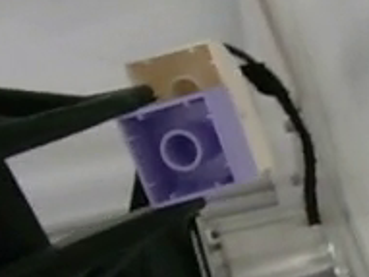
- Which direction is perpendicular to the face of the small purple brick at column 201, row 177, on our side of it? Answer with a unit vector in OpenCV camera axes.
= (-0.38, 0.15, -0.91)
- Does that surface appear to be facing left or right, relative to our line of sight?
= Left
